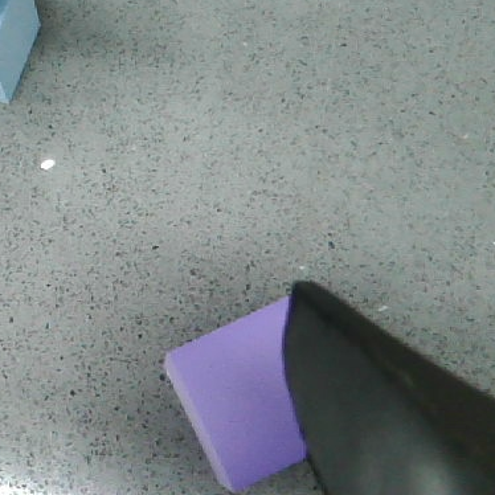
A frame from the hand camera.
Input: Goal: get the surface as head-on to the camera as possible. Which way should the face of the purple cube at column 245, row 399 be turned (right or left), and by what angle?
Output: Turn it left by 8 degrees
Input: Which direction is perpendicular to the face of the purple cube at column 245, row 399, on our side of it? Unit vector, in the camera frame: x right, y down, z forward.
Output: (0.15, -0.26, -0.95)
